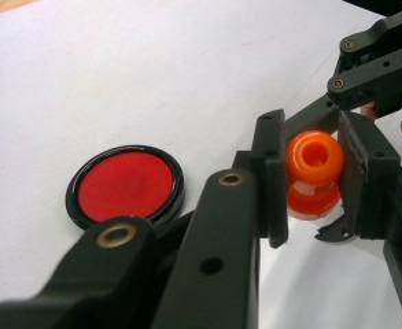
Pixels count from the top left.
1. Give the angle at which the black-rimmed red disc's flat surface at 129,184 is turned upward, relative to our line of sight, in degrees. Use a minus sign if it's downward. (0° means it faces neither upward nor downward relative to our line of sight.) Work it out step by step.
Normal (right, down, forward): [-0.08, -0.59, -0.80]
Result: 34
